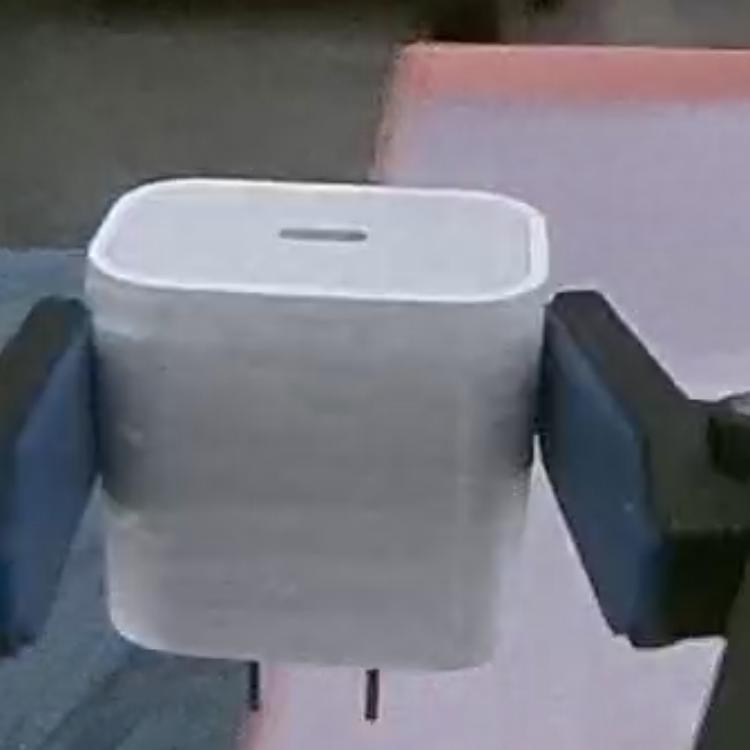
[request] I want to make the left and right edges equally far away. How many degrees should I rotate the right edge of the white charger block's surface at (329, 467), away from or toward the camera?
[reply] Turn it away from the camera by 6°.
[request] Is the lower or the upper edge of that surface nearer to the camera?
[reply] Upper.
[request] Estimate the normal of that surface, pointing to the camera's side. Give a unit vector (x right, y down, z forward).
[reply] (-0.06, 0.58, -0.81)
